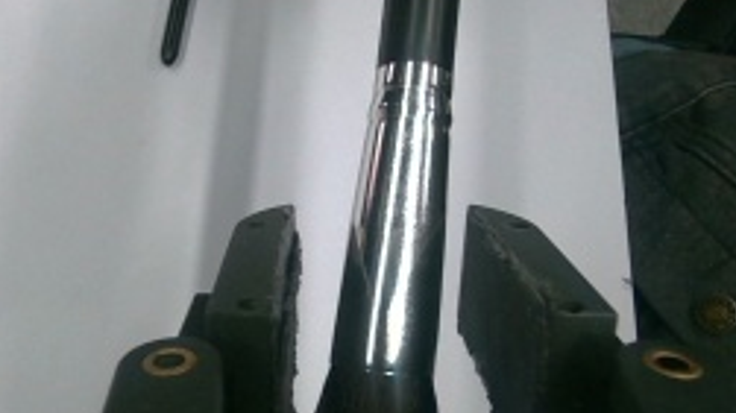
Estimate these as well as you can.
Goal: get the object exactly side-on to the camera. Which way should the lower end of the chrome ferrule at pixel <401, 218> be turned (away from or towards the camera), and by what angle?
Turn it away from the camera by 12°.
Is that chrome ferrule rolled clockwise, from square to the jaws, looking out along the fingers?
Yes.
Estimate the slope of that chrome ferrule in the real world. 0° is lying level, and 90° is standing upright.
4°.
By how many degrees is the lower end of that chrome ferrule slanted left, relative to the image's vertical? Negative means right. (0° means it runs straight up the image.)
8
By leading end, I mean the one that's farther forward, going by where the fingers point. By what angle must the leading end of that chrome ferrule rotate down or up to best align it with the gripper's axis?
Turn it down by 62°.
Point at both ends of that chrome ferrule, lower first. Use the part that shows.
<381, 371> and <421, 64>
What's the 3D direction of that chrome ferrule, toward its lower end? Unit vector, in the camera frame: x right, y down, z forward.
x=-0.14, y=0.97, z=-0.22
